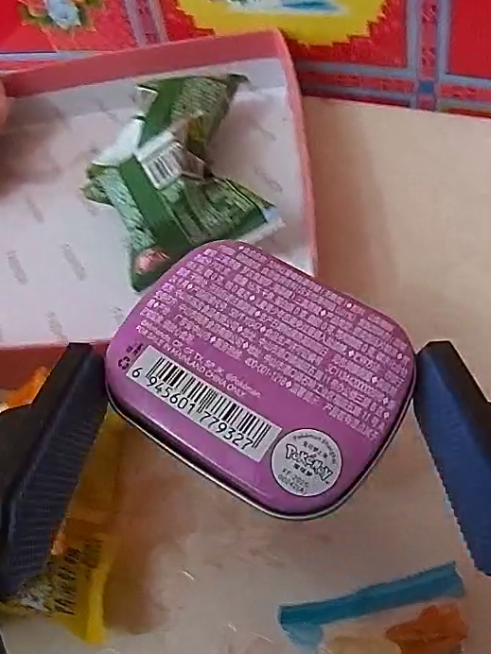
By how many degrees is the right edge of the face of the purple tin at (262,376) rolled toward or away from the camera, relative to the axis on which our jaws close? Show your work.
Normal (right, down, forward): x=-0.02, y=-0.44, z=-0.90
Line between the fingertips: x=1.00, y=0.01, z=-0.03
Result: 0 deg
